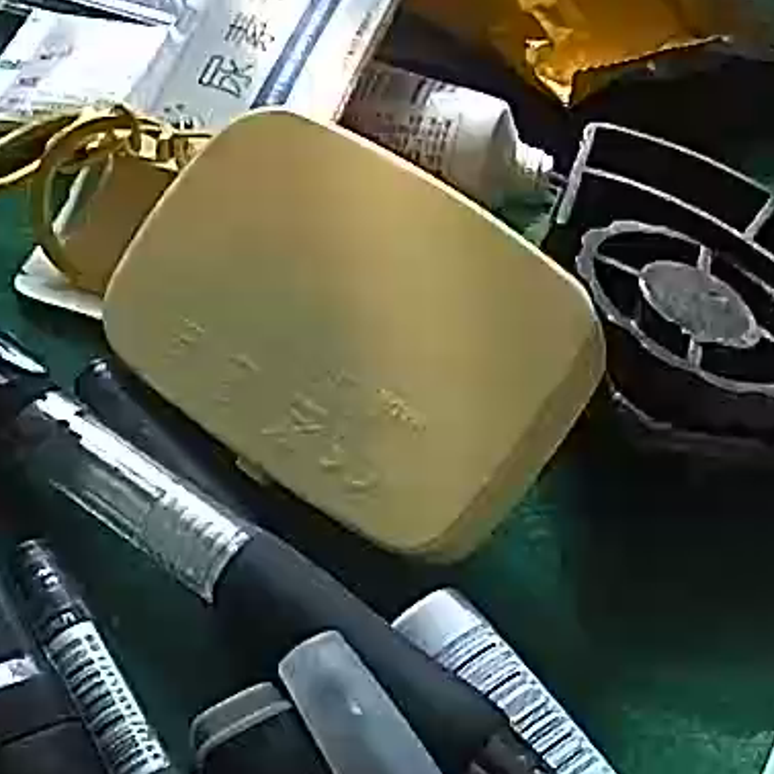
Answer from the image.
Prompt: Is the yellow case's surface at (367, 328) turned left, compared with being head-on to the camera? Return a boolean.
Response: True

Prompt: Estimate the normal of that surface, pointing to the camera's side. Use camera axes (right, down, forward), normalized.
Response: [-0.24, -0.22, -0.95]

